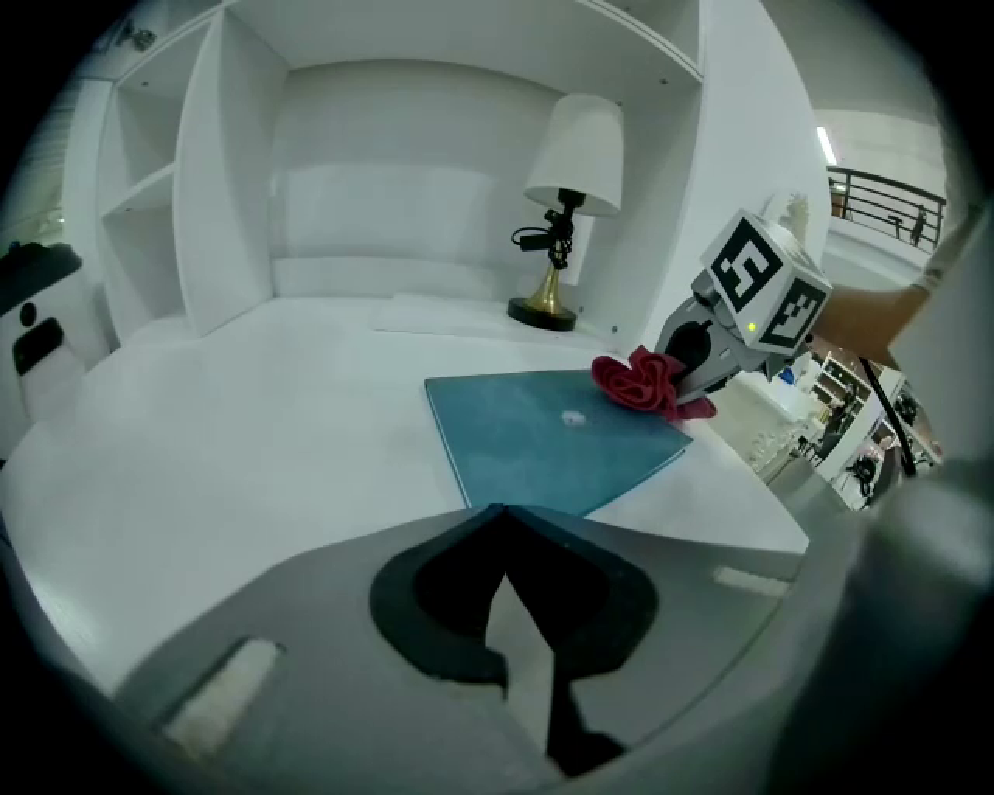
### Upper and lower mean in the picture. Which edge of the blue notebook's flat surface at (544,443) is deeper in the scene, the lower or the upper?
The upper edge.

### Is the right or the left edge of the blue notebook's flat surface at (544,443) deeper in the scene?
The right edge.

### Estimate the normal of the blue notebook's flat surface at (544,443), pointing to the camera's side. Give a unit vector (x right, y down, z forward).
(0.17, -0.81, -0.56)

